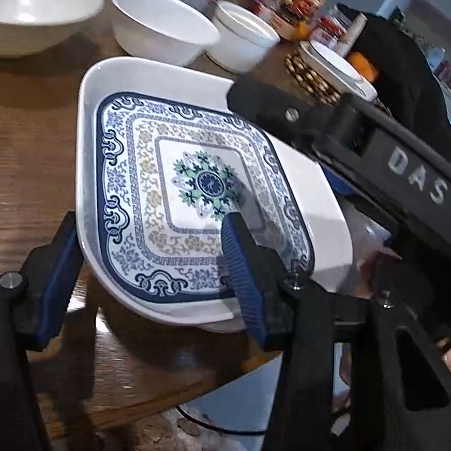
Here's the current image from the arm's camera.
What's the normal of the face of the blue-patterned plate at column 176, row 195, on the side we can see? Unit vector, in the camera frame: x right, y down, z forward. [0.55, -0.42, -0.73]
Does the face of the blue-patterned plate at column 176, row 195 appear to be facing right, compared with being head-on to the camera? Yes
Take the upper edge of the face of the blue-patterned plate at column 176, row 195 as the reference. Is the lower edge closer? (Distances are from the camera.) Yes
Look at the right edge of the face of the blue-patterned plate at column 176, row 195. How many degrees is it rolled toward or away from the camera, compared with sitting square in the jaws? 23 deg away from the camera
